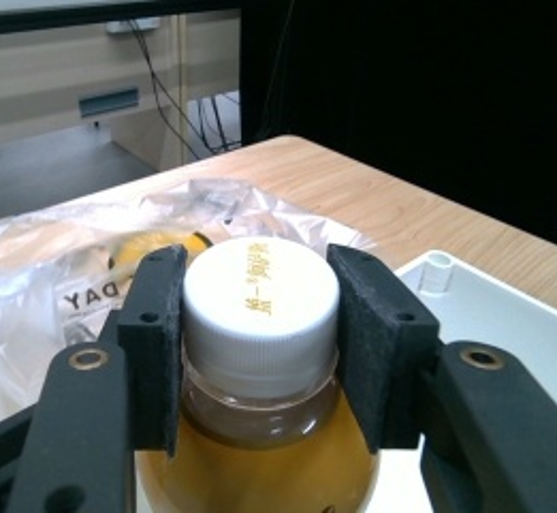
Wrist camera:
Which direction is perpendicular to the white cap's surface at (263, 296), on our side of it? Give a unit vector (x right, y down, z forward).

x=0.09, y=-0.80, z=-0.59

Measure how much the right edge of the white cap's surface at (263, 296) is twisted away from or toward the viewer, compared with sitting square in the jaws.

0 deg

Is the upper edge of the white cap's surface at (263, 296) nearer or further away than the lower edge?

Further away

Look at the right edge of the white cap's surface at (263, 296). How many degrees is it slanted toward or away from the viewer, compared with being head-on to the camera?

6 deg away

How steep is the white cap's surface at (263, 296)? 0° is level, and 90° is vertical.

1 deg

